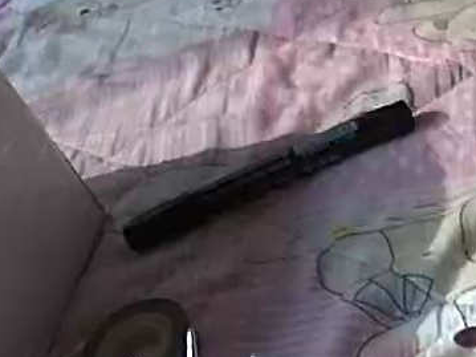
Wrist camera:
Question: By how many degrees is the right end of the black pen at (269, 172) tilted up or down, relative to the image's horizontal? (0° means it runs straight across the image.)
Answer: 24° up

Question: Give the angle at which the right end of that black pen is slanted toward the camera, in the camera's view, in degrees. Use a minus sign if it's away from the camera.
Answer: 3

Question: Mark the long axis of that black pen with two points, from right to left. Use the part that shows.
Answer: (414, 112) and (127, 240)

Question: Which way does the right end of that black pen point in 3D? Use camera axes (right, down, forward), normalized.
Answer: [0.90, -0.43, -0.08]

